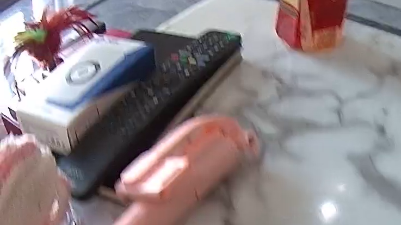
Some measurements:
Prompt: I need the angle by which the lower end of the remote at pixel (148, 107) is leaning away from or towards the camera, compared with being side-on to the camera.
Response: Towards by 41 degrees.

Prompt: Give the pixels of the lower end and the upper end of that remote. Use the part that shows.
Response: (74, 198) and (233, 28)

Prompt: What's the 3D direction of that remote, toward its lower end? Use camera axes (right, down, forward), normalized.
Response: [-0.49, 0.56, -0.67]

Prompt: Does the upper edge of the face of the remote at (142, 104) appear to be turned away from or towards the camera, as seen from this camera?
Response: Away.

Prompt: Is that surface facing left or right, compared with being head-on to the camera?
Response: Left.

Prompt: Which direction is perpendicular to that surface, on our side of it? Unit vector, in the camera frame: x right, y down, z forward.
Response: [-0.08, -0.80, -0.59]

